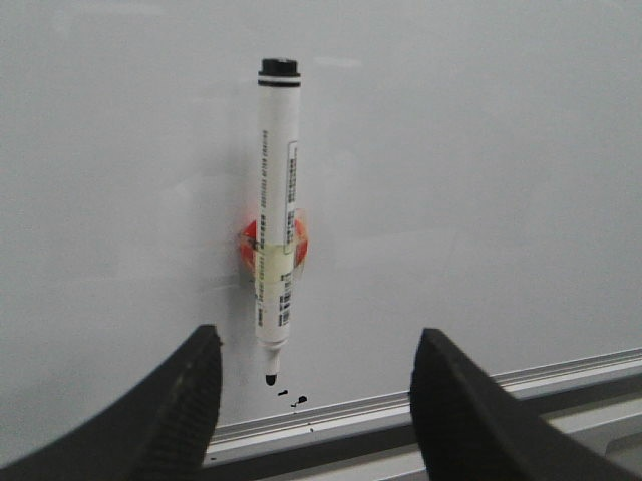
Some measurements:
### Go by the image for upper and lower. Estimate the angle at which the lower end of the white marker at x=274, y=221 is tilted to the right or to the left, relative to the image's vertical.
2° to the left.

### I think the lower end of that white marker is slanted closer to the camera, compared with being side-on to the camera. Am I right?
Nope.

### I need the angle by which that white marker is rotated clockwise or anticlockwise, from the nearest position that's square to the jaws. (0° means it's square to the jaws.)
1° clockwise.

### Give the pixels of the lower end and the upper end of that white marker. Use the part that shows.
x=269, y=384 and x=280, y=58

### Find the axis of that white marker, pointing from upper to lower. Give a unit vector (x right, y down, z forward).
[-0.06, 0.93, 0.37]

